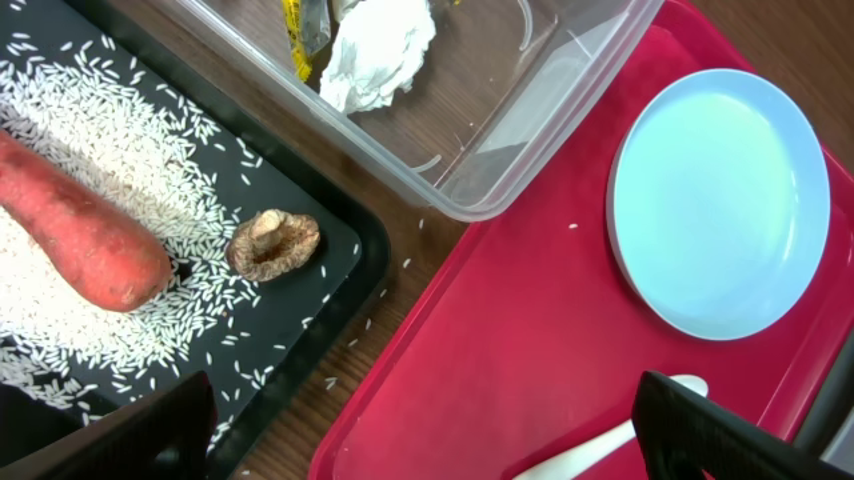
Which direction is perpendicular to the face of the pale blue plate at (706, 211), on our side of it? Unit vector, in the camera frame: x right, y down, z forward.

x=0.23, y=0.02, z=-0.97

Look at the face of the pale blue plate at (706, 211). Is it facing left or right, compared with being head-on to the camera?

Right

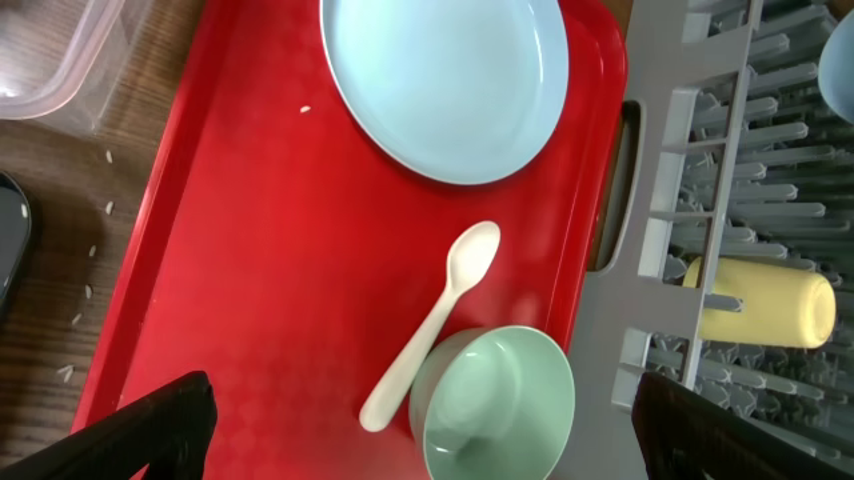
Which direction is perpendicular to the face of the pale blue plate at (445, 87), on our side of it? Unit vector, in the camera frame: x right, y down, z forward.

x=0.46, y=0.03, z=-0.89

